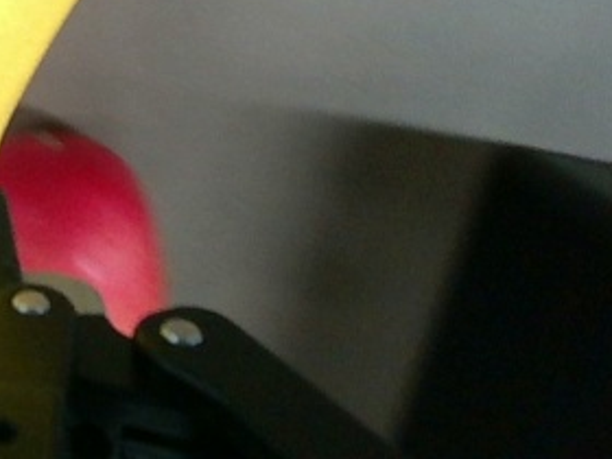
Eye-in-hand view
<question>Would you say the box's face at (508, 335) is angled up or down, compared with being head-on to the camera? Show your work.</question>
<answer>Normal (right, down, forward): x=-0.92, y=-0.17, z=-0.35
Result: Up.</answer>
